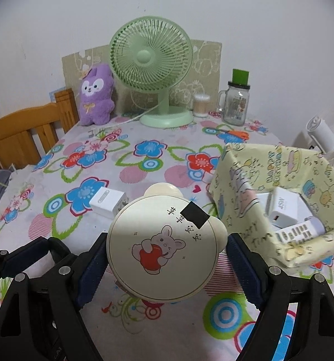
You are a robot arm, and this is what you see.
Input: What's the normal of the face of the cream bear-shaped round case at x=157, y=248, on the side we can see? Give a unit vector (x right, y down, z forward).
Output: x=0.11, y=-0.51, z=-0.85
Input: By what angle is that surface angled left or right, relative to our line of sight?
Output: right by 3 deg
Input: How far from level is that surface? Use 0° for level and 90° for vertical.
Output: 20 deg
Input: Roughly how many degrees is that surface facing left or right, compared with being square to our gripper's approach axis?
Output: right by 10 deg
